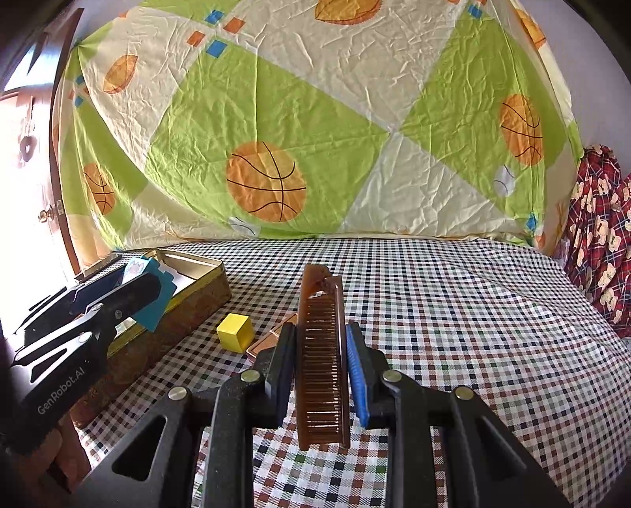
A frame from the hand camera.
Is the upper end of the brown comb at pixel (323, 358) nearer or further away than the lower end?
further away
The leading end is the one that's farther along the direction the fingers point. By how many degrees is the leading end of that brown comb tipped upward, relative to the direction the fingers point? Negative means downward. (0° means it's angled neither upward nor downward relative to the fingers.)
38
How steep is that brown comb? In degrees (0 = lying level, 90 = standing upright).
26°
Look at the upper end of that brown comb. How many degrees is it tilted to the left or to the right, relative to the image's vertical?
2° left
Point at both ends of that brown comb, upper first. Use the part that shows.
(320, 264) and (325, 450)
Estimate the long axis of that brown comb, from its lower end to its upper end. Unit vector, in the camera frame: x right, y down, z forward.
[-0.01, -0.76, 0.65]
